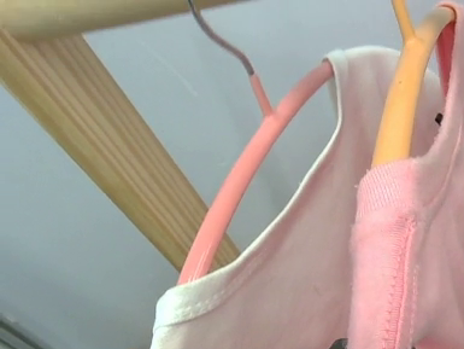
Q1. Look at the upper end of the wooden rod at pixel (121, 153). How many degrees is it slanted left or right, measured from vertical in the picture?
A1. 40° left

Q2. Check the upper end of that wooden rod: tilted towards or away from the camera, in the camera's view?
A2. towards the camera

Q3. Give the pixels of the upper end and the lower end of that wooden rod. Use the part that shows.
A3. (12, 24) and (203, 252)

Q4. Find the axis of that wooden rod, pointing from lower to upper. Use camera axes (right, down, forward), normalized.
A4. (-0.43, -0.72, -0.54)

